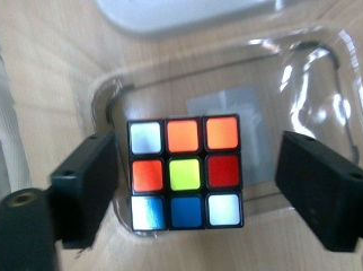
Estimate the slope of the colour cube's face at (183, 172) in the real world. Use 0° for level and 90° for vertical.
5°
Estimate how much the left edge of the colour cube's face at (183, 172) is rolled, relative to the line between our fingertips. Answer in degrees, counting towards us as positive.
-3
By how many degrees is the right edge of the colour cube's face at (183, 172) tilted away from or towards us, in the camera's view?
0°
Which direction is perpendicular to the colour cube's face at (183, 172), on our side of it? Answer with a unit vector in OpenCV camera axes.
[-0.01, -0.04, -1.00]
